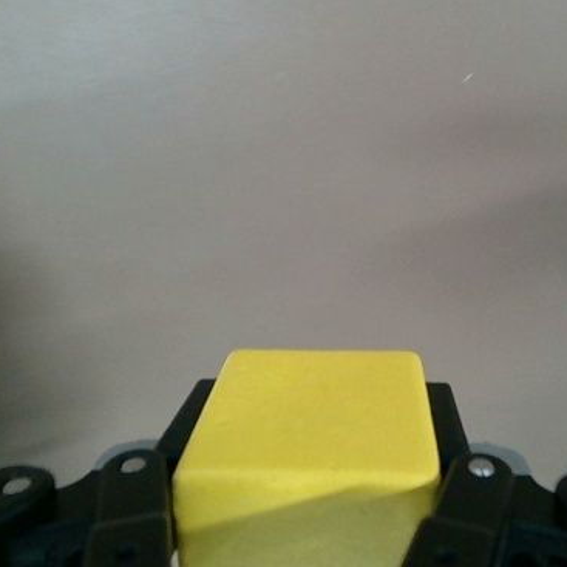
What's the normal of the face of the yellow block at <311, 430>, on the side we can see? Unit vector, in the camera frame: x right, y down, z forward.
[-0.04, -0.92, -0.39]
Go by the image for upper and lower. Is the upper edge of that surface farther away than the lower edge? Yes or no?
yes
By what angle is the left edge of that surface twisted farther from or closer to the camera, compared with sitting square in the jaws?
1° closer
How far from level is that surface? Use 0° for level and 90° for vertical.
90°
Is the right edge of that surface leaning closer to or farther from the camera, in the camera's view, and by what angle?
4° closer
